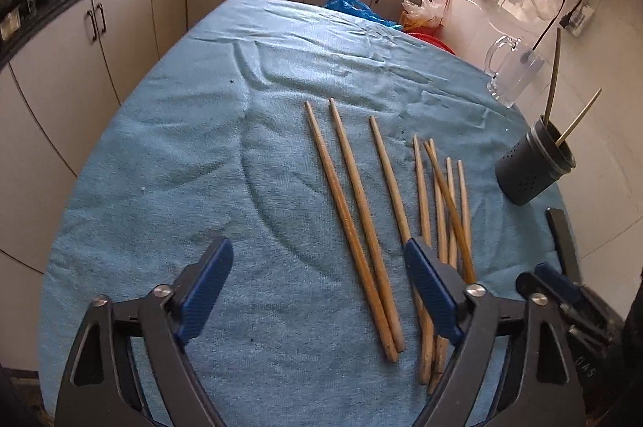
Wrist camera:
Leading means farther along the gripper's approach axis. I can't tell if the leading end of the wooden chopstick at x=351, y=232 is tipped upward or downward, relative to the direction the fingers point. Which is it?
upward
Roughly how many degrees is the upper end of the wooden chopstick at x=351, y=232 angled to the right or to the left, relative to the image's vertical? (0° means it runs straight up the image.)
19 degrees to the left
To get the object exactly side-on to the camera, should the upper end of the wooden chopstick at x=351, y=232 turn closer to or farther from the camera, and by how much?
turn it 20 degrees closer to the camera
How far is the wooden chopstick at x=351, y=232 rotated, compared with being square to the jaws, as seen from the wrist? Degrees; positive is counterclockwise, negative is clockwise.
22
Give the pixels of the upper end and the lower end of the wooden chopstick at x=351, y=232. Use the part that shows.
x=305, y=101 and x=393, y=362
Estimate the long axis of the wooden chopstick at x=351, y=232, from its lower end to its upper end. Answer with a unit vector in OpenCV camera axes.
x=-0.27, y=-0.90, z=0.35
